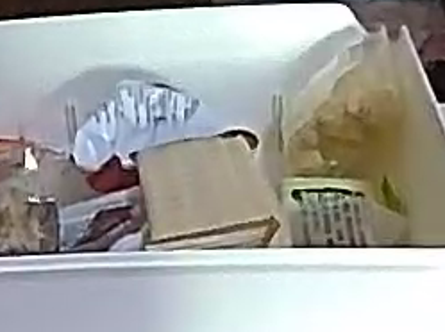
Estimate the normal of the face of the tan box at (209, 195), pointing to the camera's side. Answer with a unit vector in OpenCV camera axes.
(-0.11, -0.92, -0.38)
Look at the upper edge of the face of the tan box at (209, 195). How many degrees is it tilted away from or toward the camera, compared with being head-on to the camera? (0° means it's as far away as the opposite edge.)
away by 66°
